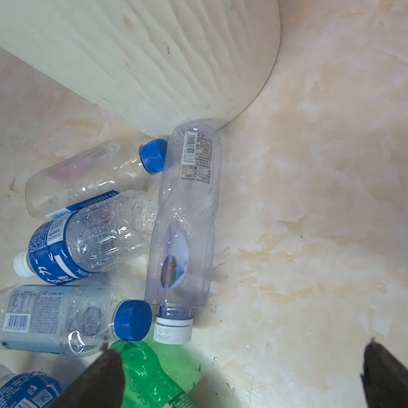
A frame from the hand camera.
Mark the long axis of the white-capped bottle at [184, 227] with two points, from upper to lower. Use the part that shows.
[200, 121] and [167, 343]
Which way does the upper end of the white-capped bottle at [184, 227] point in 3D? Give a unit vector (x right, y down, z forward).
[0.15, -0.98, 0.15]
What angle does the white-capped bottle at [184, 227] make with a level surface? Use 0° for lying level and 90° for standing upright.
1°
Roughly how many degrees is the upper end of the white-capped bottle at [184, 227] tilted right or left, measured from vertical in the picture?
9° right
